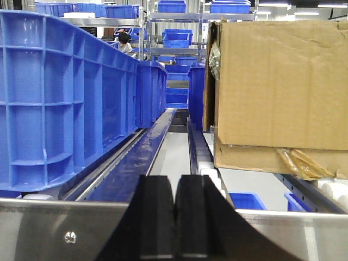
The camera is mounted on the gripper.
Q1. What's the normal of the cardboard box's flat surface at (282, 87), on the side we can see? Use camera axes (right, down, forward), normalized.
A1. [-0.14, 0.11, -0.98]

